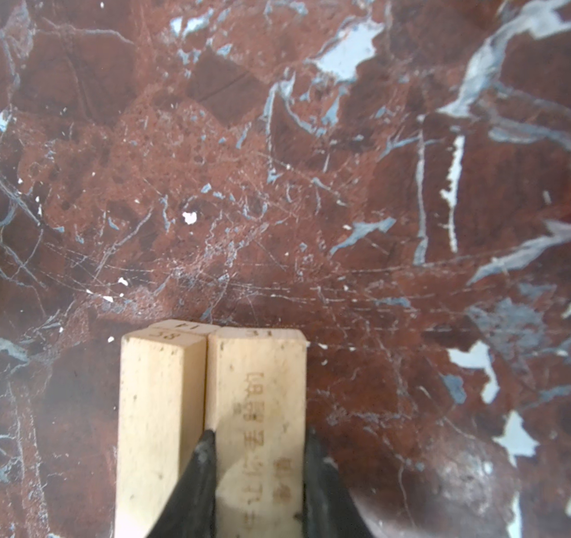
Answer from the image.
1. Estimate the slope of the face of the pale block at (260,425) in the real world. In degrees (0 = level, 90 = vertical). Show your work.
Normal (right, down, forward): [0.08, 0.00, -1.00]
Up: [-0.23, 0.02, -0.97]
Result: 18 degrees.
